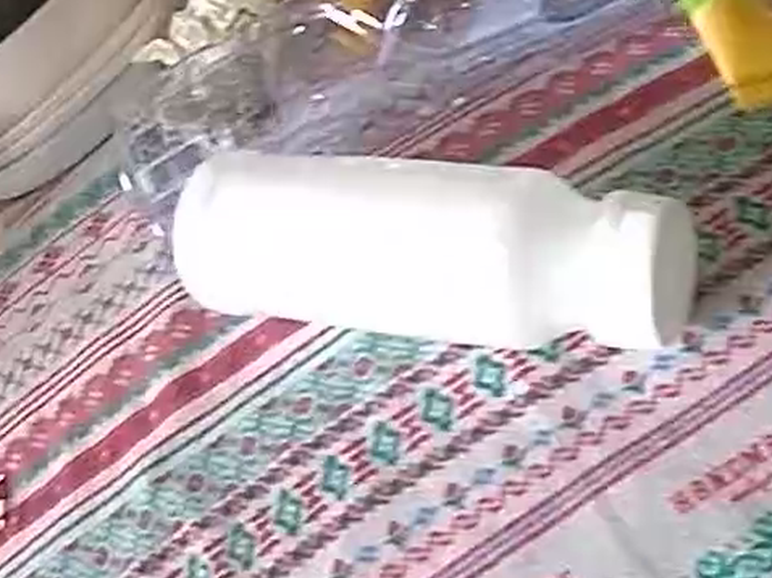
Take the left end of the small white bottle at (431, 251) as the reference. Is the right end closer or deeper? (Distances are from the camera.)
closer
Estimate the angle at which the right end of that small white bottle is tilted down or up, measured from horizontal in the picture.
6° down
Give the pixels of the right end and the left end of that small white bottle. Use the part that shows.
(694, 280) and (172, 223)
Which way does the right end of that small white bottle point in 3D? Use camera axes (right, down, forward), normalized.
x=0.85, y=0.10, z=-0.52
